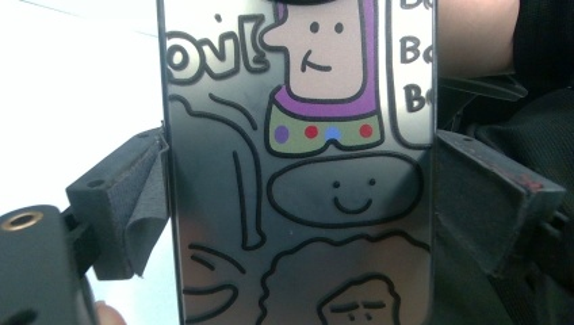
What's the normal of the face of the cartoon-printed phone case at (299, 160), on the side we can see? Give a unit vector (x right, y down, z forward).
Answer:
[0.15, 0.10, -0.98]
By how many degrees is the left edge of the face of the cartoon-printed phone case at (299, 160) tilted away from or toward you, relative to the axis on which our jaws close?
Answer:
9° toward
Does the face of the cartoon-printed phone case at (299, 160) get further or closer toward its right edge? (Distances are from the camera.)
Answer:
further
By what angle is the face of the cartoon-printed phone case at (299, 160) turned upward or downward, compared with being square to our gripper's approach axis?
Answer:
12° up
